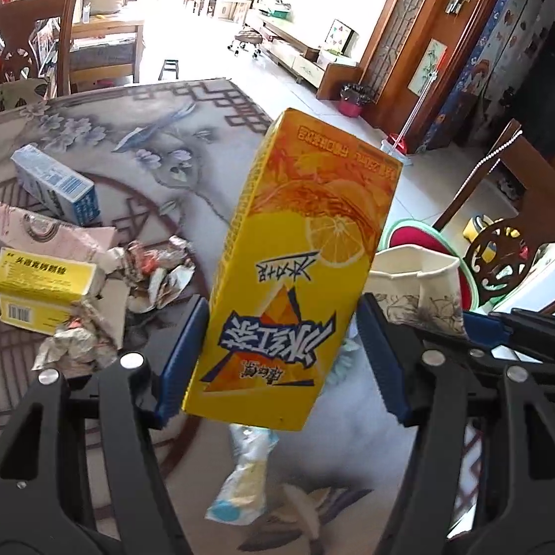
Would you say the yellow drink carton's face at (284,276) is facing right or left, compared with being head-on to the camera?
right
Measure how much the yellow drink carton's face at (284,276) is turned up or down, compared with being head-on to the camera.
down by 12°
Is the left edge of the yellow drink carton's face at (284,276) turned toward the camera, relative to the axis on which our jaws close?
yes
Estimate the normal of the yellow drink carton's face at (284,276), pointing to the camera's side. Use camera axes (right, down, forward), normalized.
x=0.18, y=0.20, z=-0.96
